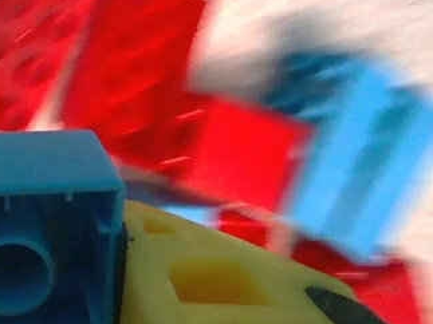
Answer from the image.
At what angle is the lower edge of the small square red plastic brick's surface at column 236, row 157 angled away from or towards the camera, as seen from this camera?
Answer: 13 degrees away from the camera
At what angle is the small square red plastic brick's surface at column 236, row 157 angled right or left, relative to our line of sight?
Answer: 36 degrees right
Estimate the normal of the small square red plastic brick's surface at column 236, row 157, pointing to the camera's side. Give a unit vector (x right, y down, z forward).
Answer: x=0.55, y=0.19, z=-0.82
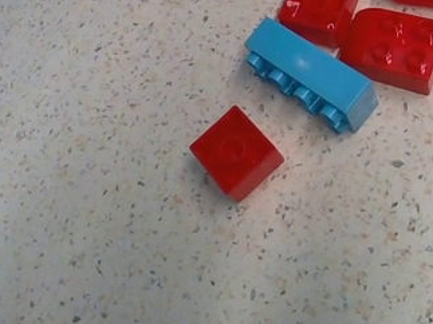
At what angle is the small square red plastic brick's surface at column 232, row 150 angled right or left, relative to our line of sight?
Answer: 16 degrees left
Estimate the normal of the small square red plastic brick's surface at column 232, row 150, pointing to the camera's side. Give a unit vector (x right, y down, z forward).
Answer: x=-0.30, y=-0.23, z=-0.93
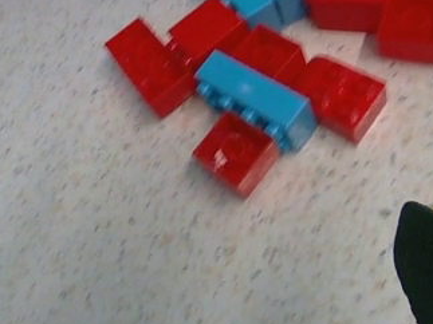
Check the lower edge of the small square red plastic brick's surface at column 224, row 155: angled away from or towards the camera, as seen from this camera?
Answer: towards the camera
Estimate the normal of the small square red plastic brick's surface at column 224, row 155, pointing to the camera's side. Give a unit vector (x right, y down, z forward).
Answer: x=-0.16, y=-0.41, z=-0.90
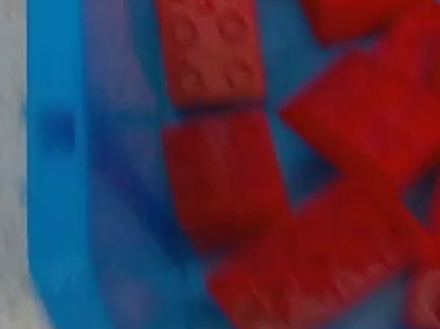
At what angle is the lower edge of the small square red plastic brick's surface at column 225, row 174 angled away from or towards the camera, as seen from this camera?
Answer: 16 degrees towards the camera
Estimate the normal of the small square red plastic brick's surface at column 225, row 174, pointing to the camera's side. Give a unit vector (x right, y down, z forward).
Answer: x=-0.10, y=-0.28, z=-0.95
